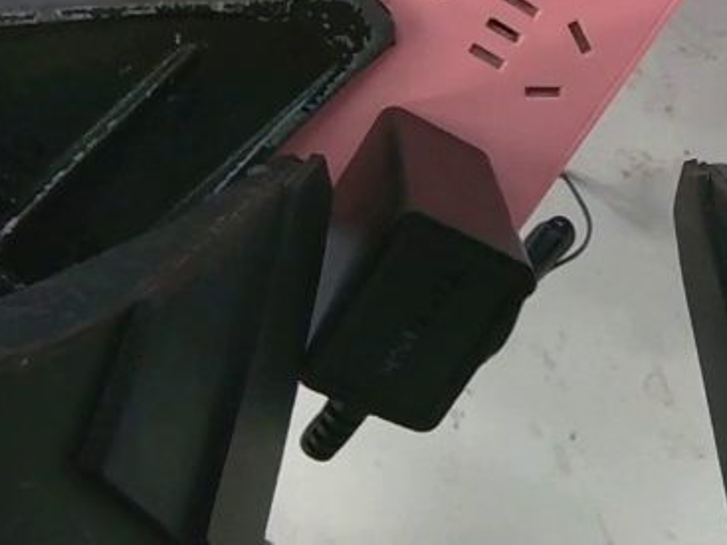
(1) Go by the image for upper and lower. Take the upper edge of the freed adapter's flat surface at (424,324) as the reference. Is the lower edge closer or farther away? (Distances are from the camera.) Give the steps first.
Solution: Normal (right, down, forward): [-0.03, 0.46, -0.89]
Result: Farther away
